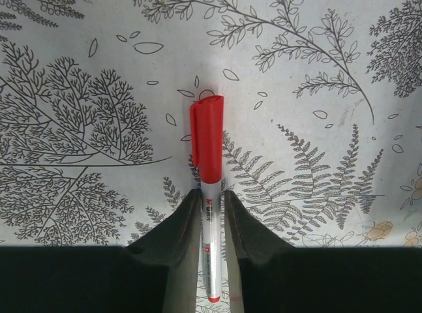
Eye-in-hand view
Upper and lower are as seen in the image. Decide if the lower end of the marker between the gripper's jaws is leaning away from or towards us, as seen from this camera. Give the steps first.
Ends: lower <213, 302>; upper <207, 96>
Axis, upper to lower (right, down, forward): x=0.02, y=0.87, z=0.49
Result: away
